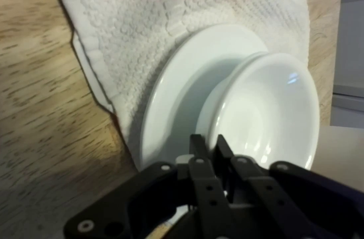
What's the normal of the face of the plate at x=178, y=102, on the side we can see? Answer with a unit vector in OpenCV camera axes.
(0.71, 0.22, -0.67)
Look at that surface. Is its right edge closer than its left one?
no
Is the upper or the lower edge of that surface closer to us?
upper
